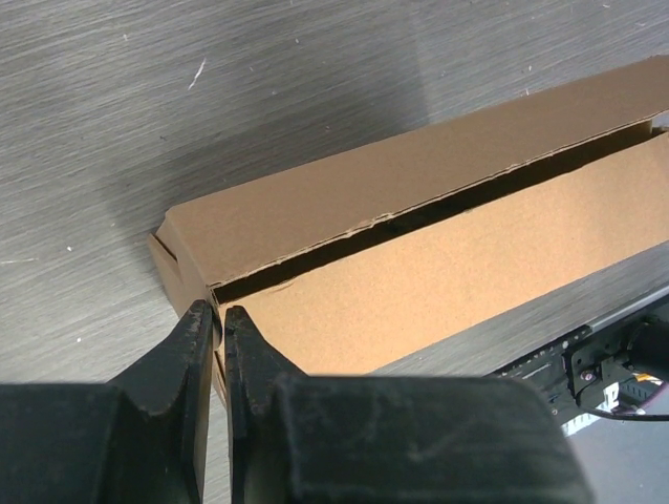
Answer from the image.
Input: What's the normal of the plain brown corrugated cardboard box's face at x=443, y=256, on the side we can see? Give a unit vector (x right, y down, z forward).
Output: x=0.47, y=0.21, z=-0.86
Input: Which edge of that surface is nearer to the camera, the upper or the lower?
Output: upper
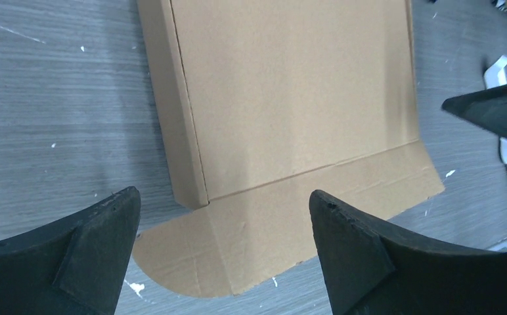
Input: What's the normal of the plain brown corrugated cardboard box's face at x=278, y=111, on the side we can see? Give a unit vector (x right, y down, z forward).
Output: x=0.54, y=0.00, z=-0.84
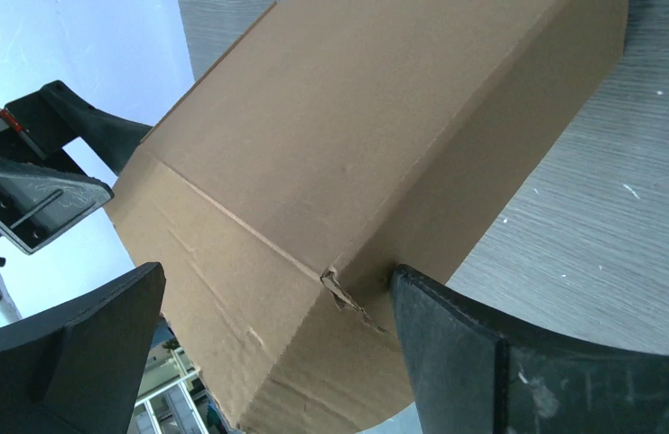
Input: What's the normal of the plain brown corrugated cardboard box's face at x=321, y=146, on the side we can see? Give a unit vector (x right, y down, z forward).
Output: x=-0.46, y=-0.55, z=-0.69
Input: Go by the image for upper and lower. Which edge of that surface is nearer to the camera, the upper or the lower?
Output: lower
